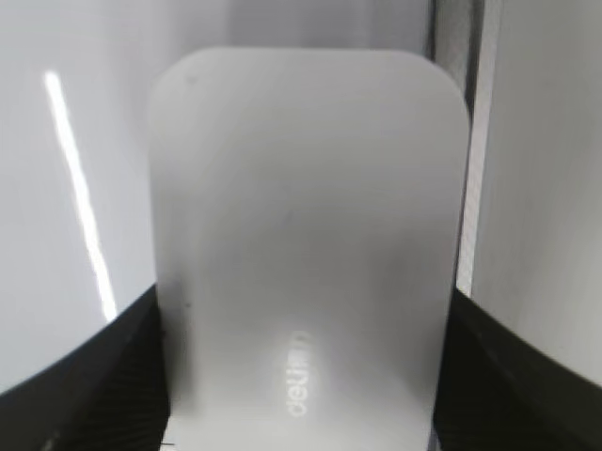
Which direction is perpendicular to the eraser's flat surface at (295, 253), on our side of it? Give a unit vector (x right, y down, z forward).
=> (-0.01, 0.33, -0.94)
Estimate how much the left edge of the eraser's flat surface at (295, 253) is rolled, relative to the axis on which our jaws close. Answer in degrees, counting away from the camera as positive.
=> 2
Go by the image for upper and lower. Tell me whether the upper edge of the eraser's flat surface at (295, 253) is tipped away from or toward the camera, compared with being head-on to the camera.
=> Toward the camera.
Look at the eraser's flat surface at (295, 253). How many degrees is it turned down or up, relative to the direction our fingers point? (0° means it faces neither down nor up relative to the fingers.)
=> 7° up.
